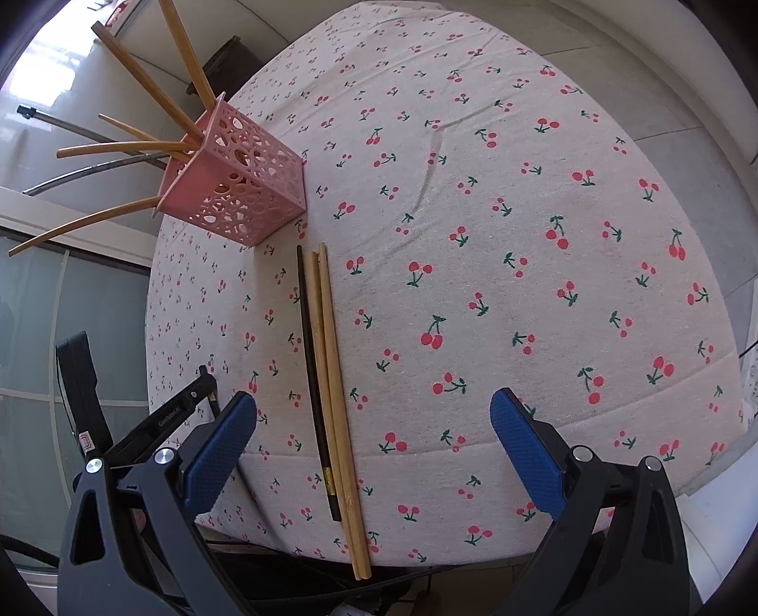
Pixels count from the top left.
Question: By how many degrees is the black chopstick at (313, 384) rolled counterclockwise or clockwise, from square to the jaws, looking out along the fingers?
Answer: Counterclockwise by 11°.

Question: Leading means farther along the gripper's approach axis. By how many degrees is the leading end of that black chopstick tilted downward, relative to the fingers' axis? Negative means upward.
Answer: -58

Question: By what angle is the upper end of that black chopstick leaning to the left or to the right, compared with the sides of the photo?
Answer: To the left by 8°.

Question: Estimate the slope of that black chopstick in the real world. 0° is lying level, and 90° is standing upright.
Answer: 2°.

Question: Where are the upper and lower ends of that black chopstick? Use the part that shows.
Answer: (299, 244) and (337, 521)

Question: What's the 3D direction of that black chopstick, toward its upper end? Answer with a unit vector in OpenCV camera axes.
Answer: [-0.17, -0.94, 0.30]

